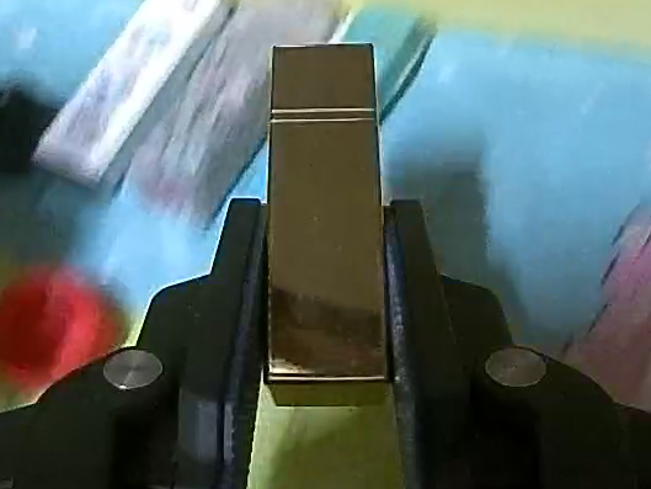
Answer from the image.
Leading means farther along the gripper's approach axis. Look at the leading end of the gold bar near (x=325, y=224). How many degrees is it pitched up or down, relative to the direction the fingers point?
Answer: Up by 38°.
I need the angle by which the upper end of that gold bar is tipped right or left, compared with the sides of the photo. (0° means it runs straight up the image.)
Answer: Left by 1°.
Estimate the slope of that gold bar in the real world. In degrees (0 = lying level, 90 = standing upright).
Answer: 8°.
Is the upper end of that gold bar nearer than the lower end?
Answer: Nope.
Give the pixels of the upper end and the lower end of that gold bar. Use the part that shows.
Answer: (x=322, y=44) and (x=328, y=403)
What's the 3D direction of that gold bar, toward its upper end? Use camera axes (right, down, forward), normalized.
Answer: [-0.01, -0.93, 0.35]
